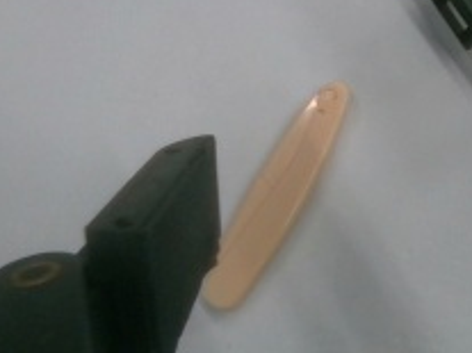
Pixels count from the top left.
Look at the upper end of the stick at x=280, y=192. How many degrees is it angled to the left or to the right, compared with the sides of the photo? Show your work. Ends: upper x=340, y=82; lower x=217, y=309
Result: 28 degrees right.
